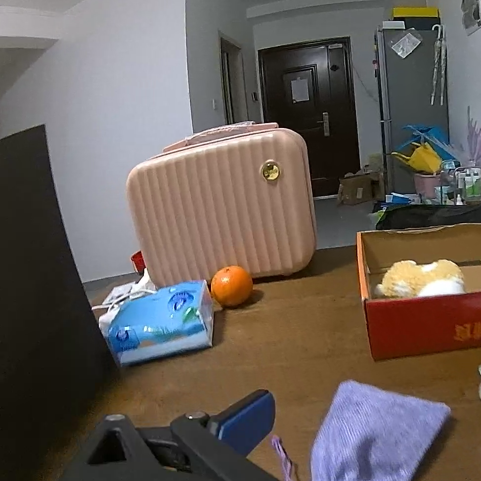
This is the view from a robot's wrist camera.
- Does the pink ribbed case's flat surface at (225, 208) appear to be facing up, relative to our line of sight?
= No
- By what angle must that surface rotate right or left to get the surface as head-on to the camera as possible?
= Turn it 16° right
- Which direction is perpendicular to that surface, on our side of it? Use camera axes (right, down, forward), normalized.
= [-0.23, 0.30, -0.93]
